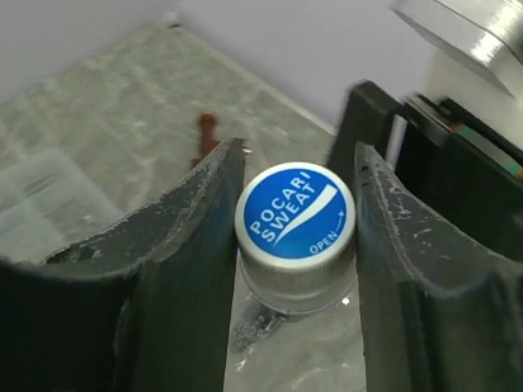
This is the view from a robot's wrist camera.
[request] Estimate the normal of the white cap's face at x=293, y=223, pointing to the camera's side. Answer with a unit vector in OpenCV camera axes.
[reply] x=-0.12, y=-0.49, z=-0.86
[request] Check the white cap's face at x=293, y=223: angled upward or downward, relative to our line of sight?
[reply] up
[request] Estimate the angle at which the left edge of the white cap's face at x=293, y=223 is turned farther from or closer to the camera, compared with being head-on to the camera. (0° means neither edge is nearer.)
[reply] farther by 5°
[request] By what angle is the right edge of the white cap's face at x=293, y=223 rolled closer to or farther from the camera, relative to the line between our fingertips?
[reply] closer by 2°
